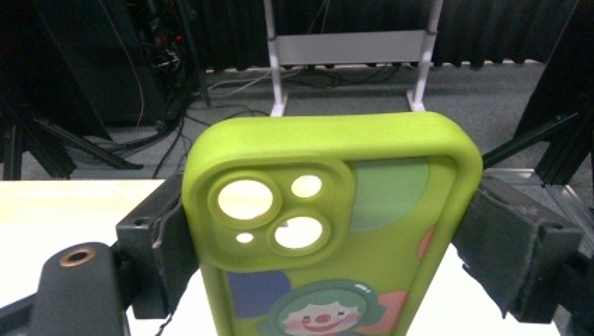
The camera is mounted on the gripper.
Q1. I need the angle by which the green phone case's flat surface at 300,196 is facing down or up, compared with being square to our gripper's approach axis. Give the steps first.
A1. Normal (right, down, forward): [0.11, 0.53, -0.84]
Fingers: [-0.01, -0.31, 0.95]
Result: down by 14 degrees

